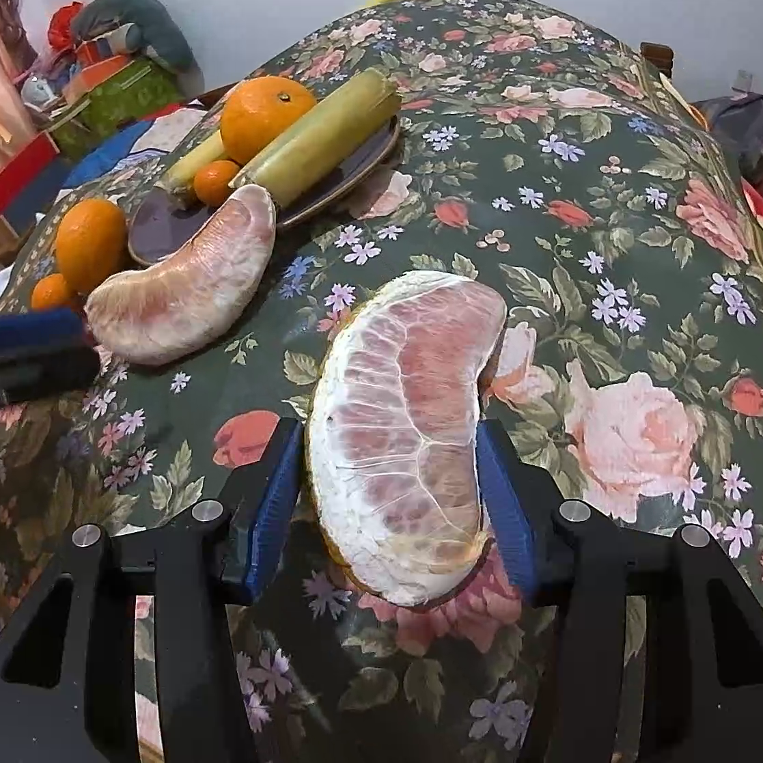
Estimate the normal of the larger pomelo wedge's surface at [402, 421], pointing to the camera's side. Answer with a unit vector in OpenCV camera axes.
[0.22, -0.48, -0.85]
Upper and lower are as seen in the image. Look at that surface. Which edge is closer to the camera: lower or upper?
The lower edge
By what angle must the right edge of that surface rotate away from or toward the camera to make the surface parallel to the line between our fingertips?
Turn it toward the camera by 13 deg
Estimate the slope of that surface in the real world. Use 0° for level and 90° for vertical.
21 deg
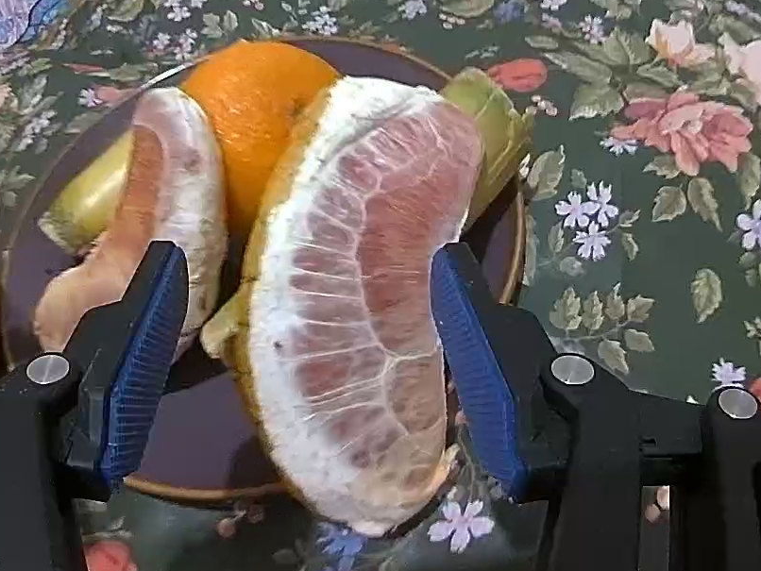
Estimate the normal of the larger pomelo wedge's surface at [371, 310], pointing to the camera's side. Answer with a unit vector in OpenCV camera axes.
[0.38, -0.06, -0.92]
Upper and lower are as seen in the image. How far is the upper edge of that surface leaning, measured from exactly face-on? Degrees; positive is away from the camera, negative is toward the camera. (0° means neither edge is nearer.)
1
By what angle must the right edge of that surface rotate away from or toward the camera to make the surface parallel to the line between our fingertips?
Turn it toward the camera by 15 deg
